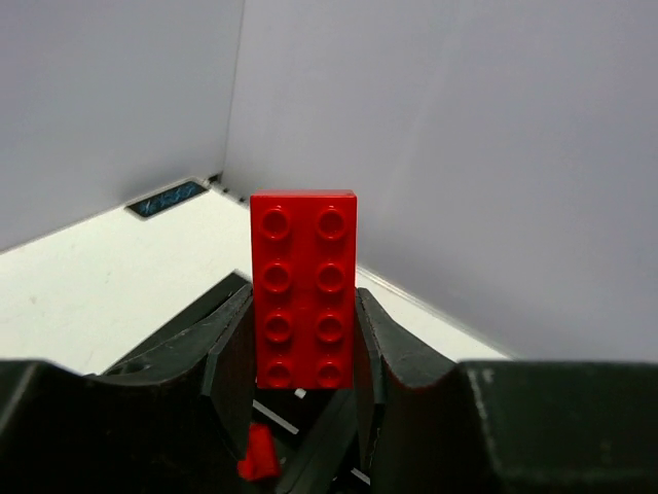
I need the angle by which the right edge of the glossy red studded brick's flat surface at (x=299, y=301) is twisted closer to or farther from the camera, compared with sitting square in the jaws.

2° farther.

